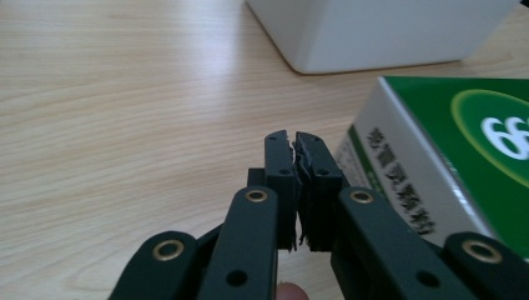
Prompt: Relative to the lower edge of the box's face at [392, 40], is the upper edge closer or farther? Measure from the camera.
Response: Closer.

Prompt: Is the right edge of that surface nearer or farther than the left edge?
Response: Farther.

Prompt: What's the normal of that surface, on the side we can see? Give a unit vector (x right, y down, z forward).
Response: x=0.32, y=0.80, z=-0.51

